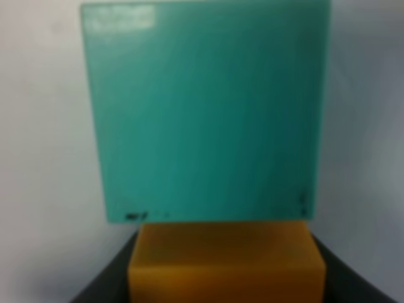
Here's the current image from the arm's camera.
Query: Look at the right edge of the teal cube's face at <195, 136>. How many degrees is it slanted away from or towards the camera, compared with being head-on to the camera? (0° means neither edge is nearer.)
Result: 0°.
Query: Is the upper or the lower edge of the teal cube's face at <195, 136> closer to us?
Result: Upper.
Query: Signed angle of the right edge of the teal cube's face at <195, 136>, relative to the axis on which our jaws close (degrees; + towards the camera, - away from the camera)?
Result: 1
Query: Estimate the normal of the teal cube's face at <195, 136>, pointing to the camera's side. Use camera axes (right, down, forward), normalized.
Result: x=0.02, y=0.32, z=-0.95
